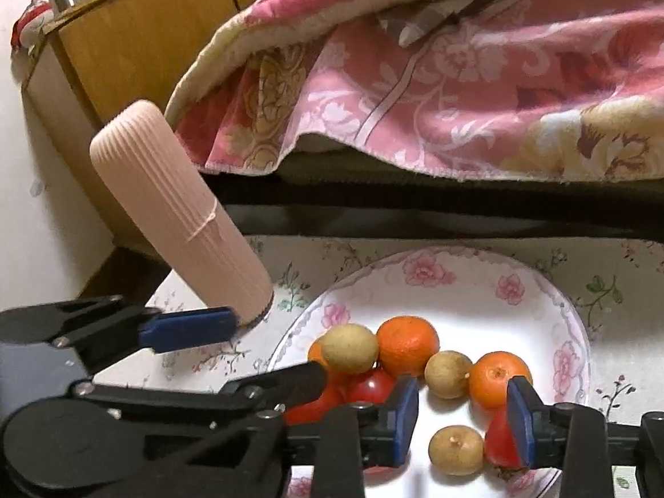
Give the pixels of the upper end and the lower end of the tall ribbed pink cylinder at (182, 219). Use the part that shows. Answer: (112, 120) and (261, 313)
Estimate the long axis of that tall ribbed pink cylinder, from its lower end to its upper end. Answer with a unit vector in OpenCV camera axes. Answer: (-0.44, -0.68, -0.59)
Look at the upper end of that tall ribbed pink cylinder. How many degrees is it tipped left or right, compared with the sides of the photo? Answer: 38° left
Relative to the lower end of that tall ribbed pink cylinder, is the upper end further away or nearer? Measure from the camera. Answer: nearer
